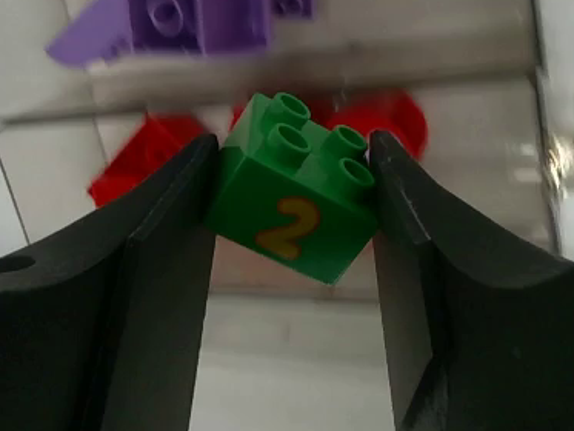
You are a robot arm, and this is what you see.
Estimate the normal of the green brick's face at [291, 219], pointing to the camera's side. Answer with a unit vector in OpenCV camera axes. x=-0.09, y=0.57, z=-0.82
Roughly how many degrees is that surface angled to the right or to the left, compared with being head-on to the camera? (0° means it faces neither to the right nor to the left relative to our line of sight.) To the left by 6°
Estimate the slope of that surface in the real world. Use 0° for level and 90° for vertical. 17°
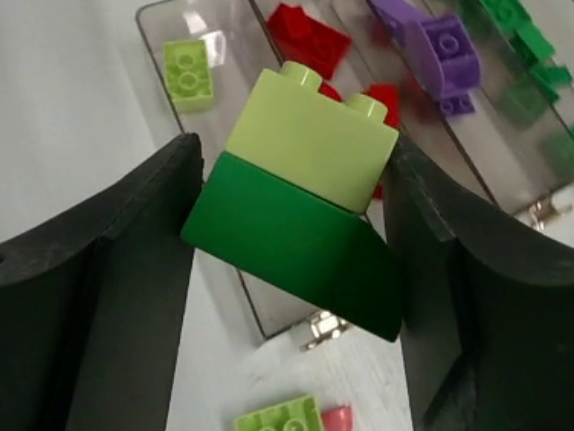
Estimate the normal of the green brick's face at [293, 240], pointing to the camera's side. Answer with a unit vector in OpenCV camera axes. x=0.00, y=0.05, z=-1.00
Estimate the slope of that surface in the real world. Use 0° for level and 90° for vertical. 19°
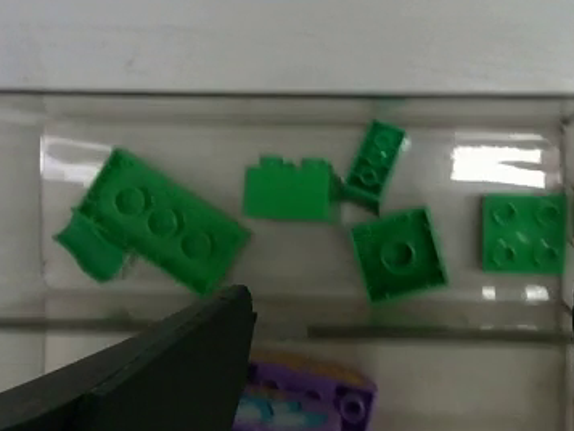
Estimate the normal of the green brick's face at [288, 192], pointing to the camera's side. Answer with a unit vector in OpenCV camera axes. x=-0.28, y=-0.04, z=-0.96
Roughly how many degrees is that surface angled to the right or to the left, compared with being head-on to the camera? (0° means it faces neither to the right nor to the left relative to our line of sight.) To the left by 16°
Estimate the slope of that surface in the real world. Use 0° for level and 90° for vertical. 4°
